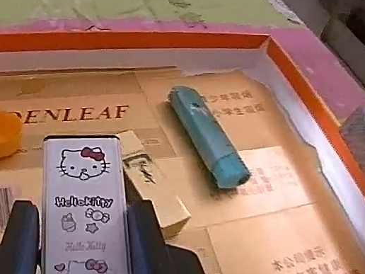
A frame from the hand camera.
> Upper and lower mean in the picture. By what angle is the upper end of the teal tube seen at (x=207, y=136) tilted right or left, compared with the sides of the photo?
31° left
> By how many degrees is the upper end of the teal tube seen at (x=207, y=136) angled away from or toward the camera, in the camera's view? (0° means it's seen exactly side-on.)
35° away
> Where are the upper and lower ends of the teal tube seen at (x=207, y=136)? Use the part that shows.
(x=176, y=85) and (x=237, y=188)
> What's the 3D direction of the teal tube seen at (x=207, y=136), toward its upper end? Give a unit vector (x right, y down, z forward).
(-0.39, -0.71, 0.58)
